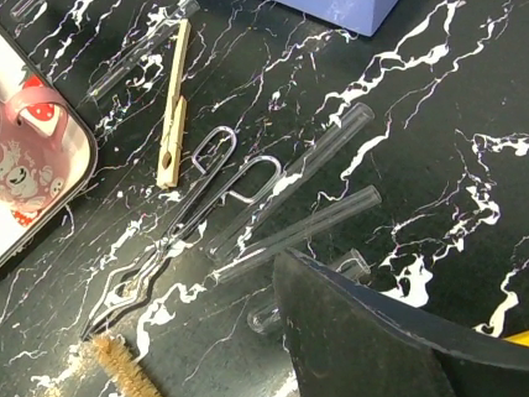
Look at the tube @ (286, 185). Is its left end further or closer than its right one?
Closer.
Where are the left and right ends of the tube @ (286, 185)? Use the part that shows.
(210, 256) and (369, 108)
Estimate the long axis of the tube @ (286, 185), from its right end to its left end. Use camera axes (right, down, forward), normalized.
(-0.72, 0.69, -0.09)
